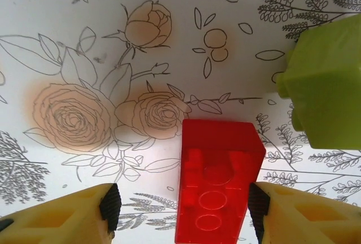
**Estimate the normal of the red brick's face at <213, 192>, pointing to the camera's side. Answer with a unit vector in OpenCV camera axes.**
(-0.02, 0.53, -0.85)

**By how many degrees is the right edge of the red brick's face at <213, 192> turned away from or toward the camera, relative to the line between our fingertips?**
1° toward

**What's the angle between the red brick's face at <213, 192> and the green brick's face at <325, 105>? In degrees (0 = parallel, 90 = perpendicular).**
36°

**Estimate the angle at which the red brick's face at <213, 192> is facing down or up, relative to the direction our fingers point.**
3° down

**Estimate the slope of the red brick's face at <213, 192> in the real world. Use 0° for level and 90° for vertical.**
1°

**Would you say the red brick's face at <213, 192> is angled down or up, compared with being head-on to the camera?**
down

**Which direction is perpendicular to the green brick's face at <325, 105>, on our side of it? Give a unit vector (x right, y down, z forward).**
(-0.52, 0.67, -0.53)

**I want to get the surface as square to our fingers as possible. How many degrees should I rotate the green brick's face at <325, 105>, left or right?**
turn it 34° right

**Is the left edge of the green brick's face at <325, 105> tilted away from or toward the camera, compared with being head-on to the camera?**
away

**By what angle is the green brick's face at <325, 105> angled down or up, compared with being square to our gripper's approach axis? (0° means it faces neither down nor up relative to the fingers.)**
23° down

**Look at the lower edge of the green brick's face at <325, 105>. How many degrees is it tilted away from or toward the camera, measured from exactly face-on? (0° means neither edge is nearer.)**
40° away

